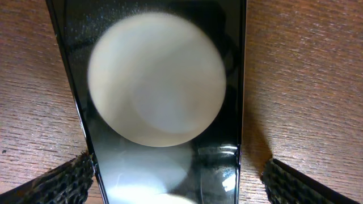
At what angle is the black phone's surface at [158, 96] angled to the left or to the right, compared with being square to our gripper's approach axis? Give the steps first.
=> Normal (right, down, forward): [-0.01, 0.32, -0.95]
Fingers: [0.01, -0.44, 0.90]
Result: 0 deg
